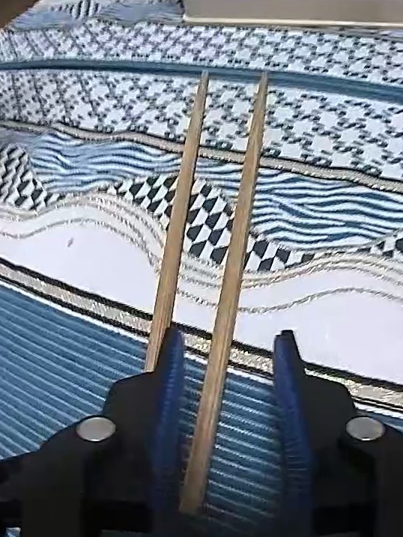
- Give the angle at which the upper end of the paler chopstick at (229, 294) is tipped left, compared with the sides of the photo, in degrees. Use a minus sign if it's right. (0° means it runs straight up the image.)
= -10
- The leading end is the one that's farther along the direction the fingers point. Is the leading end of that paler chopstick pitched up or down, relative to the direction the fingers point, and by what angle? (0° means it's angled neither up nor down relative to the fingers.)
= Up by 37 deg
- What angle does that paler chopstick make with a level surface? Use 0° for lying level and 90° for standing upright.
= 0 deg
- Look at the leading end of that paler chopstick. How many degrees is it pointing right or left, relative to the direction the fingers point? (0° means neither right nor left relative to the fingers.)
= Right by 11 deg
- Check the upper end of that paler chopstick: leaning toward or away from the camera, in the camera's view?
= Away from the camera
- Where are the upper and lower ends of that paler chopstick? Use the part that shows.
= (266, 73) and (189, 514)
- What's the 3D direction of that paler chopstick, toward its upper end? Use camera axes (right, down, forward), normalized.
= (0.18, -0.82, 0.54)
